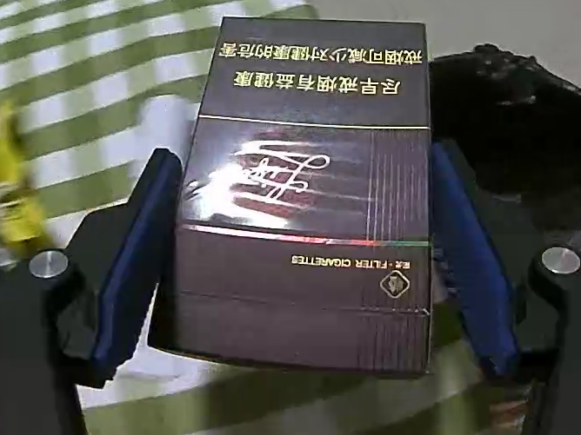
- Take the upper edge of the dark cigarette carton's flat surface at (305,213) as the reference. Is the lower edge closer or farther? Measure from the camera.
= closer
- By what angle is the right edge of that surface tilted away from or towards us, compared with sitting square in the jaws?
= 6° towards us
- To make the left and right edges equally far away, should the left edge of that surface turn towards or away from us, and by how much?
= turn it 6° towards us
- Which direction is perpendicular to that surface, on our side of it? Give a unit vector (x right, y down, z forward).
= x=-0.12, y=-0.32, z=-0.94
